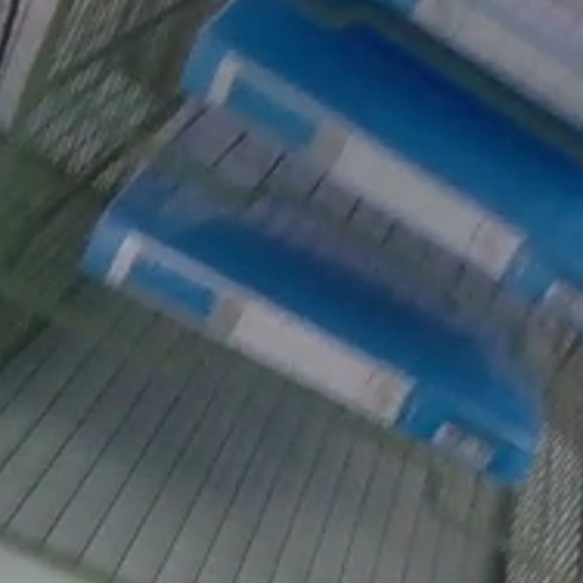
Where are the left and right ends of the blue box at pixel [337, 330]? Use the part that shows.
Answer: [102, 210] and [546, 437]
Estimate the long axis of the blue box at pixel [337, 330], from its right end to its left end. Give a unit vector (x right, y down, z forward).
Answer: (-0.90, -0.44, -0.08)
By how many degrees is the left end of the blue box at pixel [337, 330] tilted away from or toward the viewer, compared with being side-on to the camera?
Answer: toward the viewer by 7°
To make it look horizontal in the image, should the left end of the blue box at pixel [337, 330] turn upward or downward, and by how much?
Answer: turn it downward by 27°
